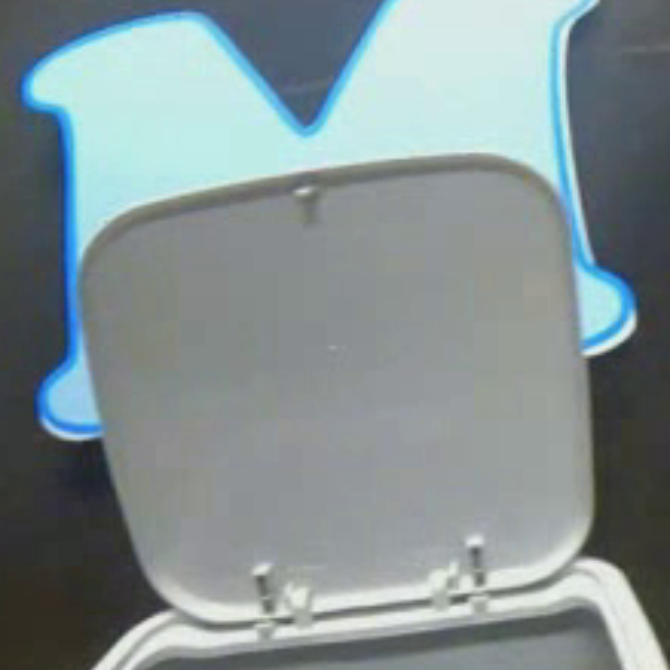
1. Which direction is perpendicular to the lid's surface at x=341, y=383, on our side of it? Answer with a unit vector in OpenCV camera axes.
[-0.16, 0.10, -0.98]
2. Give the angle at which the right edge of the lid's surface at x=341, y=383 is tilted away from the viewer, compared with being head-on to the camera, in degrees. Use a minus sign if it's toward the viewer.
-9
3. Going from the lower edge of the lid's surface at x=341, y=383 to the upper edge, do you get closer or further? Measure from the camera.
closer
